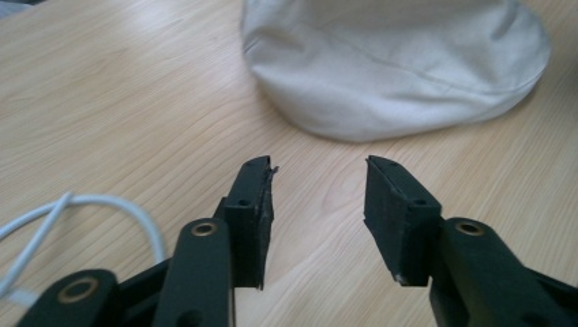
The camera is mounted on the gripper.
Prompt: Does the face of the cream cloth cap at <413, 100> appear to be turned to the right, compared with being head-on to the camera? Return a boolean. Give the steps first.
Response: Normal (right, down, forward): x=0.08, y=0.01, z=-1.00
Result: True

